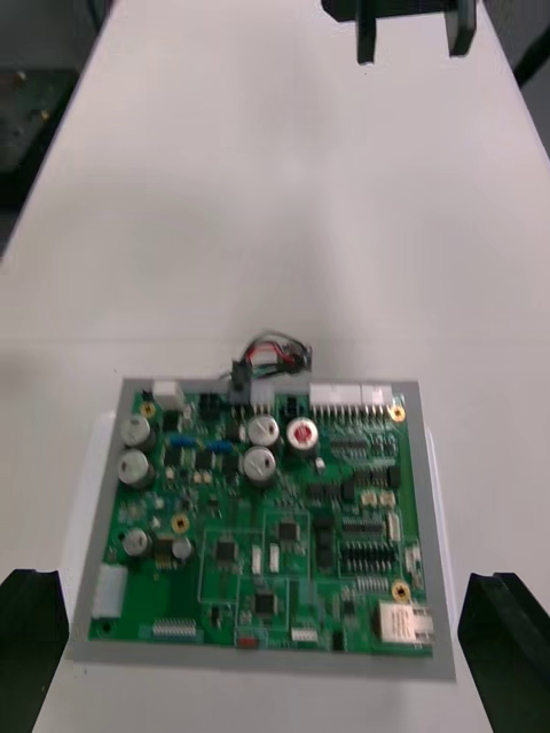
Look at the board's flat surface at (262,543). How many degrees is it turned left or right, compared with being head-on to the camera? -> left by 4 deg
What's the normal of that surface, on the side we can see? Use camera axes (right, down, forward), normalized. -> [-0.05, -0.46, -0.89]
